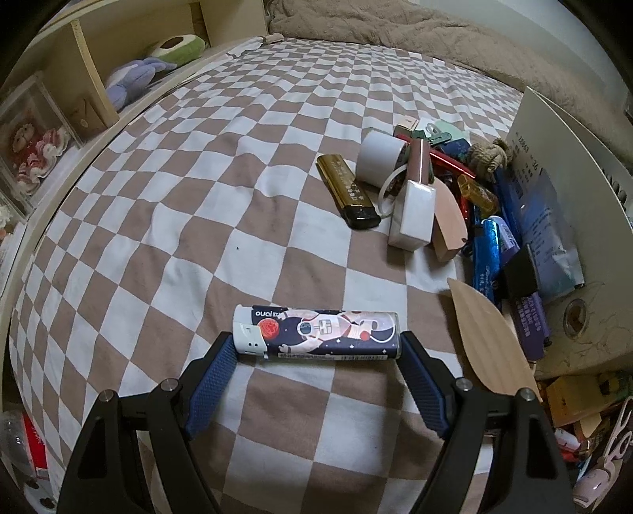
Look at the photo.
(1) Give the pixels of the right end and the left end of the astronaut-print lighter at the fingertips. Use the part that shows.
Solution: [401, 337] and [232, 329]
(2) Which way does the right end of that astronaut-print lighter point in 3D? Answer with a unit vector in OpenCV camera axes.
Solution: [1.00, 0.05, 0.01]
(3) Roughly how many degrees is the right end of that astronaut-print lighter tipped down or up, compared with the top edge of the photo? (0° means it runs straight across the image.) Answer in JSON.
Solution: {"direction": "down", "degrees": 3}
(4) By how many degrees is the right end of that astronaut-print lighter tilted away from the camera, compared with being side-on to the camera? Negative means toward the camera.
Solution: 2
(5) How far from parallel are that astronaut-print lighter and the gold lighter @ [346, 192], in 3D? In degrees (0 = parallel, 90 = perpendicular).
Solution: 70 degrees.
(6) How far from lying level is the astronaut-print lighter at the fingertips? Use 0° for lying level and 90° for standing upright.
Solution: 0 degrees.
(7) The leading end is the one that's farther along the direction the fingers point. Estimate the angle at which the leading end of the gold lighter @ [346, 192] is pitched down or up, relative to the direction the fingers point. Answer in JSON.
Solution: {"direction": "up", "degrees": 47}
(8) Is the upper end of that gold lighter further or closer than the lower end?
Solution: Further.
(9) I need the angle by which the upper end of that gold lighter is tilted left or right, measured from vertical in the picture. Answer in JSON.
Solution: {"direction": "left", "degrees": 30}
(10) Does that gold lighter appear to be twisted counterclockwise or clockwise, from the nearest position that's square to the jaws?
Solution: Counterclockwise.
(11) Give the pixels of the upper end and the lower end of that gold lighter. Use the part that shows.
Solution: [323, 153] and [368, 231]
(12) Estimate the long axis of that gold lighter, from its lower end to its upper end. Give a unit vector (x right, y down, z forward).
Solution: [-0.30, -0.82, 0.49]
